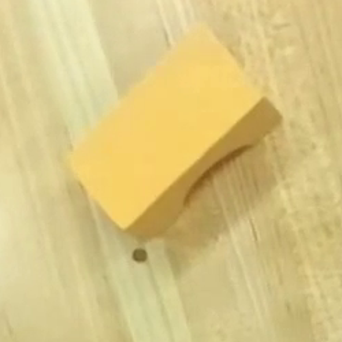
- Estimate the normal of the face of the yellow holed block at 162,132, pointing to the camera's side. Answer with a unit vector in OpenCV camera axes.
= [-0.32, -0.13, -0.94]
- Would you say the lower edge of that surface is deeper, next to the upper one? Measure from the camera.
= no
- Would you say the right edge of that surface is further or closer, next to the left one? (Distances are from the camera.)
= closer
